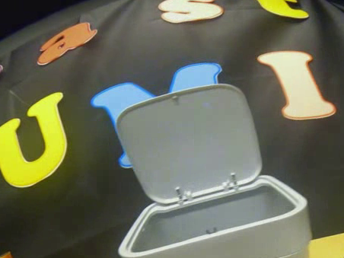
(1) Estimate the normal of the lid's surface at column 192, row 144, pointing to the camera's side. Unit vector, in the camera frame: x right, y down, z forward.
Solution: (-0.07, 0.01, -1.00)
